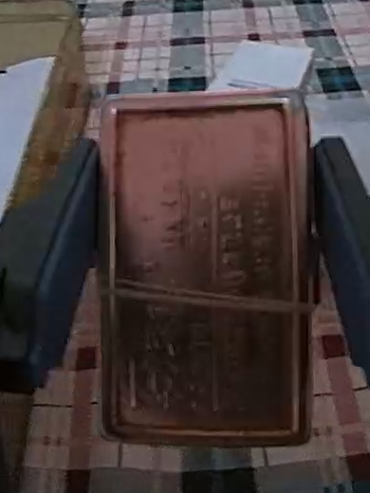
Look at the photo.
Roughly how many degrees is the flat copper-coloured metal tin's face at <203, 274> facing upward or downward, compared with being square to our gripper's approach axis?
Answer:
42° up
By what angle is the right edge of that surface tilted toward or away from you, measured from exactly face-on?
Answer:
5° toward
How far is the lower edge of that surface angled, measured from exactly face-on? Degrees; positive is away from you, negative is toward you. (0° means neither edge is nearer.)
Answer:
0
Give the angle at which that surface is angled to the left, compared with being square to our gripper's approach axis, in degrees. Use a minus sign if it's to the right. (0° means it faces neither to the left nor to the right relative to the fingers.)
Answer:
8
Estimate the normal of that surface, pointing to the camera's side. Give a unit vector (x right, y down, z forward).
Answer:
x=-0.12, y=-0.06, z=-0.99
